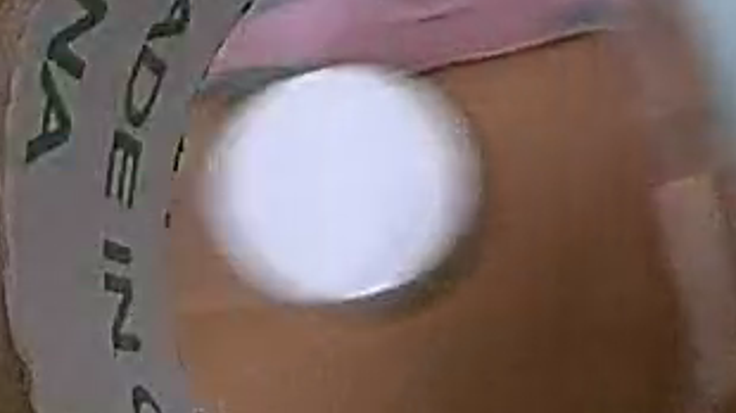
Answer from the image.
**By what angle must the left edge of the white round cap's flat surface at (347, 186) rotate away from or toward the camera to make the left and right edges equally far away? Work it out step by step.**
Normal (right, down, forward): (-0.10, -0.07, -0.99)
Result: turn it 6° toward the camera

